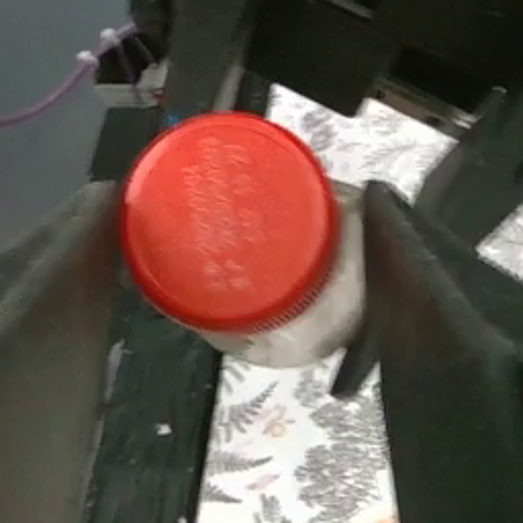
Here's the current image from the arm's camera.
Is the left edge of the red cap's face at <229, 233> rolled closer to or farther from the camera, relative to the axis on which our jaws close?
farther

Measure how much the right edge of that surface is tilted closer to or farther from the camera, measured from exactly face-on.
12 deg closer

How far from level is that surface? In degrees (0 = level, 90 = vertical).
17 deg

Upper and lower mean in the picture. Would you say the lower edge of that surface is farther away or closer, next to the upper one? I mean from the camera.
closer

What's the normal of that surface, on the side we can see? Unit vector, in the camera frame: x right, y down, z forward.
x=-0.17, y=-0.19, z=-0.97

